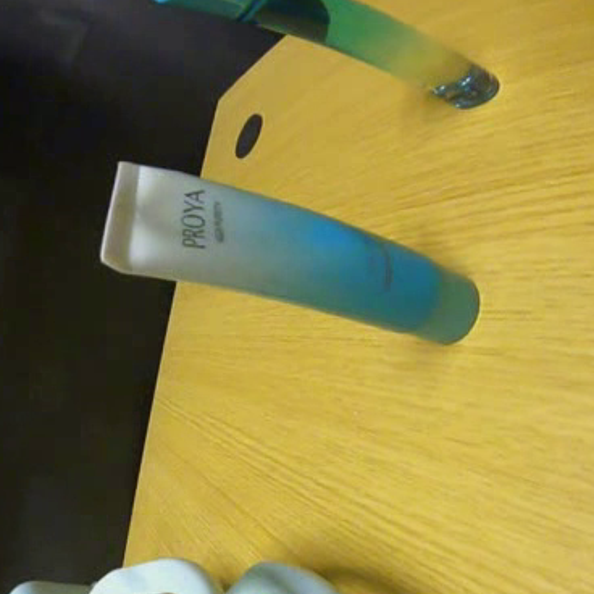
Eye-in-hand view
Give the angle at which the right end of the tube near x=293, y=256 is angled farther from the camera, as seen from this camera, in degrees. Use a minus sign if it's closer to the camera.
30

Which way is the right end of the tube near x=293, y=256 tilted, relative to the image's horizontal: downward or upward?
down

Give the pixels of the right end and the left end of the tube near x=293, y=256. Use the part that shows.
x=473, y=321 and x=104, y=213

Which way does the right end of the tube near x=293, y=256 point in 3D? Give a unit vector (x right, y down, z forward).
x=0.85, y=0.25, z=0.46

